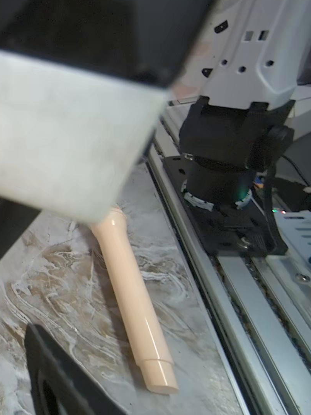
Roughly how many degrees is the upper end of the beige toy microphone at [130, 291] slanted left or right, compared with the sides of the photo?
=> 19° left.
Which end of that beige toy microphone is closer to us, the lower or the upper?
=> The lower end.
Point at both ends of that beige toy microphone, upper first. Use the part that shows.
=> [103, 210] and [164, 393]
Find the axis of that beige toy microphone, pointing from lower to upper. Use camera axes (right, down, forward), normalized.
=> (-0.30, -0.68, 0.67)
